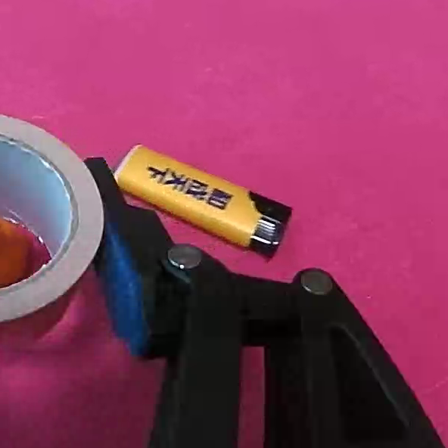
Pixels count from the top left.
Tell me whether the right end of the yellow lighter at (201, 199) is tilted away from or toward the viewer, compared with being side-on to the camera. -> Toward
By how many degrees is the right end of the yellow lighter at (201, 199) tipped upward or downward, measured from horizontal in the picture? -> 24° down
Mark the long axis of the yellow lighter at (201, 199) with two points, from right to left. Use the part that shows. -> (283, 236) and (119, 161)
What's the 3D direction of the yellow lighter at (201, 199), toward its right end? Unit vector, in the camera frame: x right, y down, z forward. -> x=0.90, y=0.43, z=-0.08
